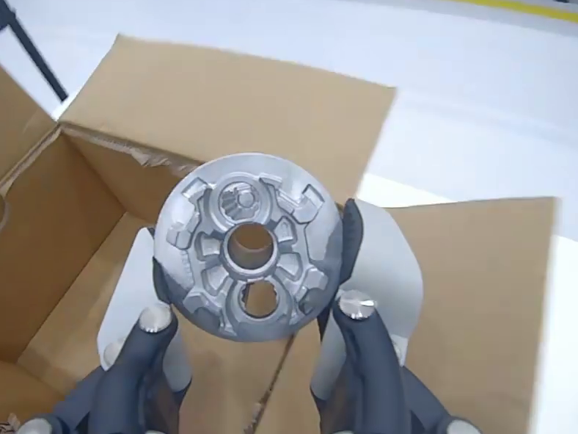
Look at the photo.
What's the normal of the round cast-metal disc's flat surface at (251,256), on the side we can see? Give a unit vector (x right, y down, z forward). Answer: [0.00, 0.05, -1.00]
